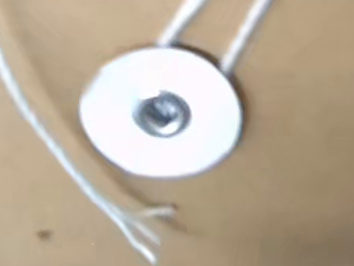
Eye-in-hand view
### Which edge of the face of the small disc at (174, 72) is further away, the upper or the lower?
lower

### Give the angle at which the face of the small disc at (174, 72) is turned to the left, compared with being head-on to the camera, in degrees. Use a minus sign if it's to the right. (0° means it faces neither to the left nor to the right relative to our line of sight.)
5

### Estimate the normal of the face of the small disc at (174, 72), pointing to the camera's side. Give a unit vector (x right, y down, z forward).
[-0.06, 0.72, -0.69]

